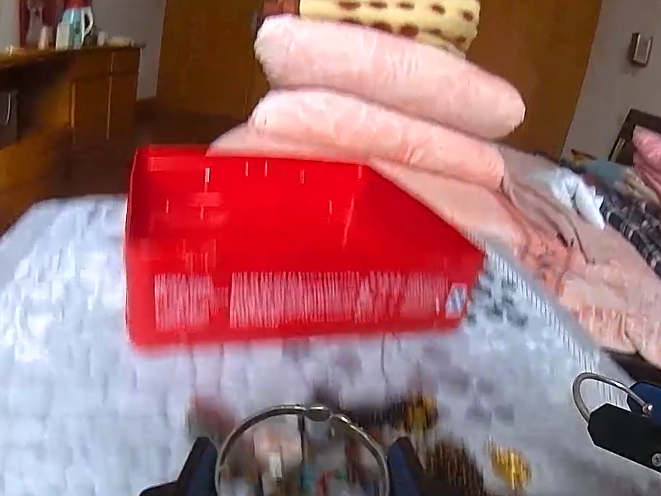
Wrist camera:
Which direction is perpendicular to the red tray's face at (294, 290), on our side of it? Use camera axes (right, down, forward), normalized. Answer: (0.35, 0.44, -0.83)
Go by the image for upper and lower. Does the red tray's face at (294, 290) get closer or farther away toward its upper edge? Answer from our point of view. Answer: closer
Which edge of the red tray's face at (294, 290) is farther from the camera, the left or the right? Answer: the right edge
